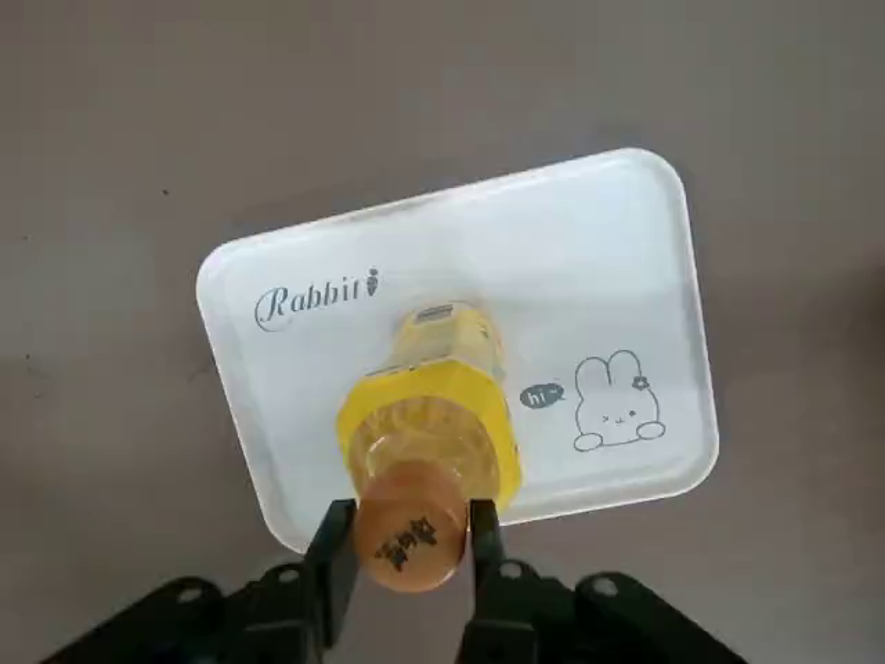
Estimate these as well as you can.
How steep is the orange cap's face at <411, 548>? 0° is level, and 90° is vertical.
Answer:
3 deg
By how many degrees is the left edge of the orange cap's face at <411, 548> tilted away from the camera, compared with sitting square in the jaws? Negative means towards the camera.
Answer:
1
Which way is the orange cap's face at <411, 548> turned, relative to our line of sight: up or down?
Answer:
Down
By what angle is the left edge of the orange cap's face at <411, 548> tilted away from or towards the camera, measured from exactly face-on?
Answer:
Away by 5 deg
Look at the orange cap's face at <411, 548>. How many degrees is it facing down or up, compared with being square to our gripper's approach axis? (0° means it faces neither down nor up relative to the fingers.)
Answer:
Down by 2 deg
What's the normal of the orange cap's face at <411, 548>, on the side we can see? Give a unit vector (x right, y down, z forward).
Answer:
x=-0.03, y=0.15, z=-0.99
